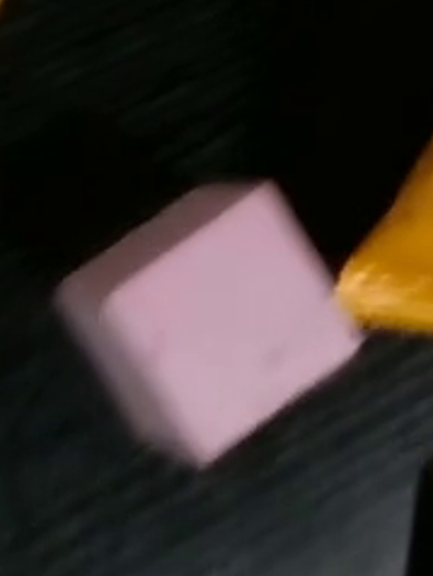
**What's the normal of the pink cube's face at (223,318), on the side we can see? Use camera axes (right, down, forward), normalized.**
(0.34, -0.01, -0.94)

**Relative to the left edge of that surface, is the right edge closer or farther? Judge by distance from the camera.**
Farther.

